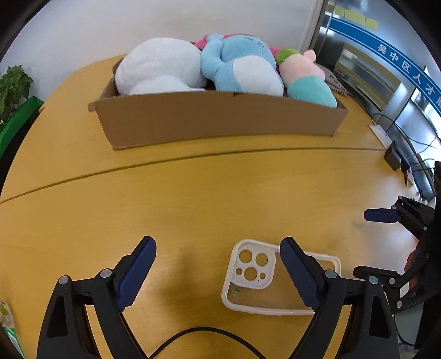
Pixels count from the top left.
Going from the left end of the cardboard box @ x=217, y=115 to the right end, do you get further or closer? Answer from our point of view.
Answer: further
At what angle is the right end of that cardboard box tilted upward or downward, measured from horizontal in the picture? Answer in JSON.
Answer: {"direction": "up", "degrees": 1}
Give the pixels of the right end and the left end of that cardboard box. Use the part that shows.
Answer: x=346, y=129 and x=89, y=132
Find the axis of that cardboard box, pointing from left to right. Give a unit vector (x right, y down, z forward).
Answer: (0.95, -0.12, 0.28)
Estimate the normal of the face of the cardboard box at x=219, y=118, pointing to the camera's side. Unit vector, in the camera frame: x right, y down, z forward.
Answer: (0.24, 0.86, -0.45)
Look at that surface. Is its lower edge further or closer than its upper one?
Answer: further
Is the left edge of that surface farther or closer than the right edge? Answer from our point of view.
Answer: closer
